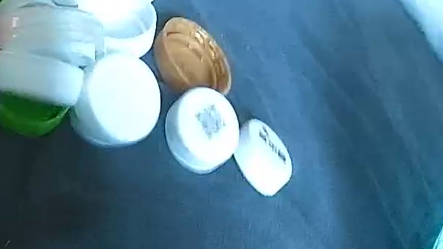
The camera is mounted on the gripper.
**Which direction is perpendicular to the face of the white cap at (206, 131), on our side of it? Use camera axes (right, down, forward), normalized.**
x=0.52, y=-0.31, z=-0.80

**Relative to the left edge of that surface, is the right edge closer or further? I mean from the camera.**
Further

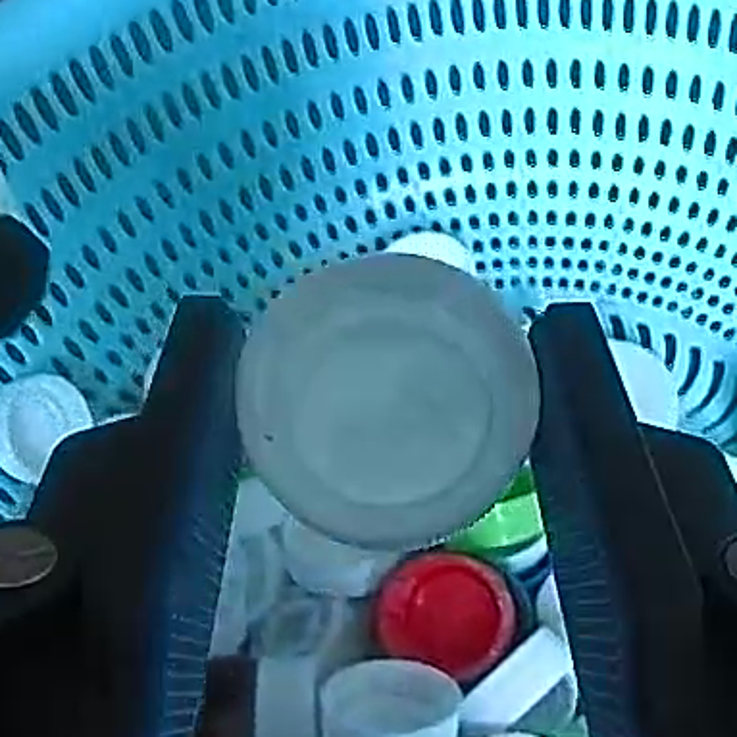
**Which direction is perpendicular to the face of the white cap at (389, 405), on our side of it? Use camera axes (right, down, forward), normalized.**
x=-0.11, y=-0.17, z=-0.98

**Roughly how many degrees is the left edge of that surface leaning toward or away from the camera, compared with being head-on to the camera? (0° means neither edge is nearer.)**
Away by 5 deg

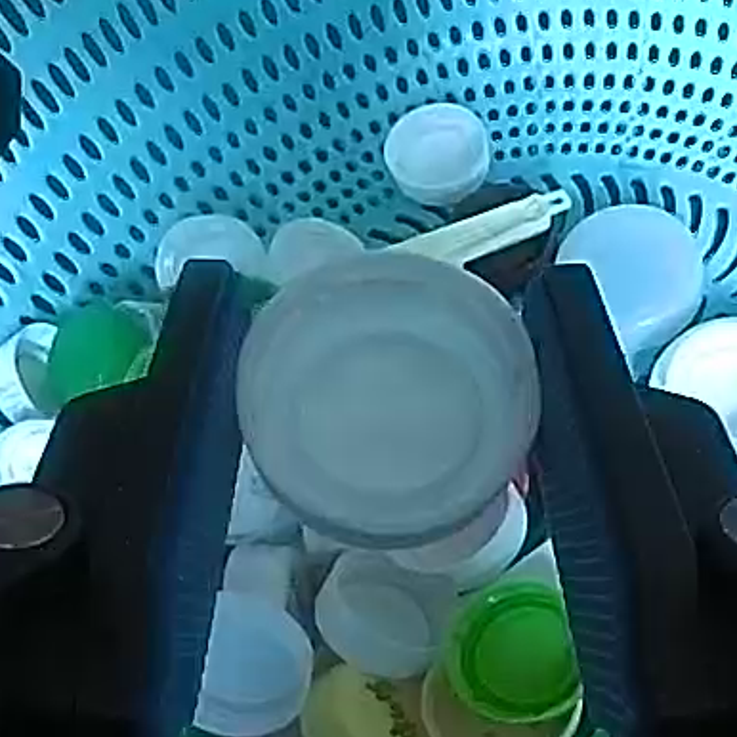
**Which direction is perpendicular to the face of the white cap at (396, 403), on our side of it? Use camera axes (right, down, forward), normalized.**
x=-0.03, y=-0.32, z=-0.95

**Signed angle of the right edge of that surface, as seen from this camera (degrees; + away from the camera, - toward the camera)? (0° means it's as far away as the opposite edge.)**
-1

